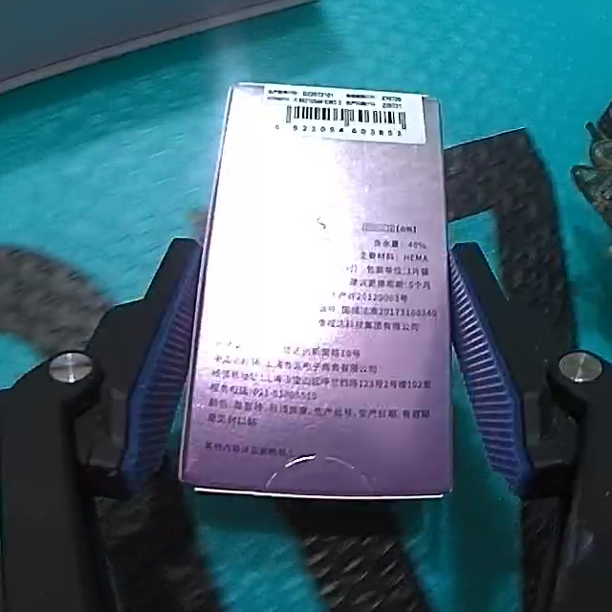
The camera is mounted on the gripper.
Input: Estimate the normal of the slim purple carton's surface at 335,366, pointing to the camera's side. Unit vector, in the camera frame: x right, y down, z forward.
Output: [0.11, -0.20, -0.97]
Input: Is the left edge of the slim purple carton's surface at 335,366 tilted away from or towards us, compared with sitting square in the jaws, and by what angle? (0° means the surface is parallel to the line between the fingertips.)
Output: 7 degrees towards
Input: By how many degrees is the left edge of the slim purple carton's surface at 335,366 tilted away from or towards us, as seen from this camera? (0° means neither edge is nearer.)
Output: 9 degrees towards
